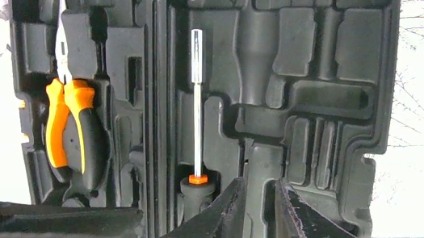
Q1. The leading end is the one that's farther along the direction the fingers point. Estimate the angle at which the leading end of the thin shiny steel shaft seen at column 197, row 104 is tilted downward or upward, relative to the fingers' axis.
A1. Up by 53 degrees.

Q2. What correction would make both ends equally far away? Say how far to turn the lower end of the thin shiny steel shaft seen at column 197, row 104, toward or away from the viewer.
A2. Turn it toward the viewer by 6 degrees.

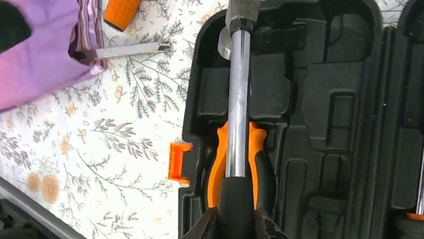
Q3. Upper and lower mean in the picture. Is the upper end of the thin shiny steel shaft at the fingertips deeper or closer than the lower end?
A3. Deeper.

